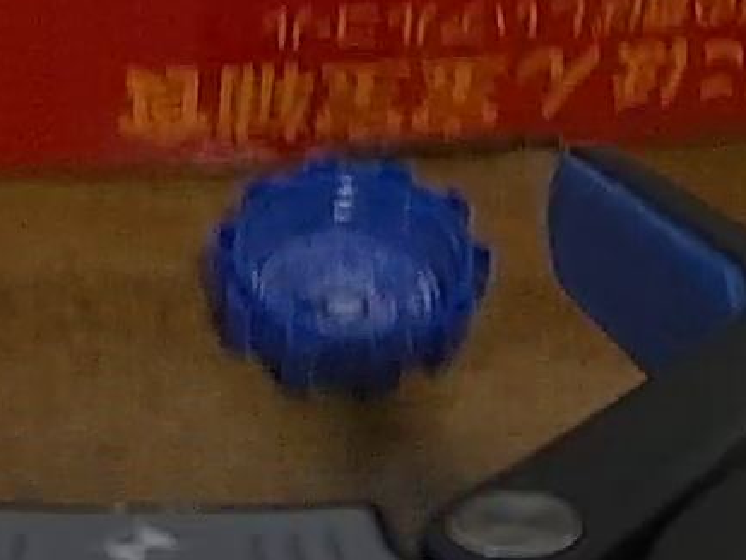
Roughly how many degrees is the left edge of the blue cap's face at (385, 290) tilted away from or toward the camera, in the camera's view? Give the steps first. Normal (right, down, forward): [0.11, -0.63, -0.77]
Result: toward the camera by 8°
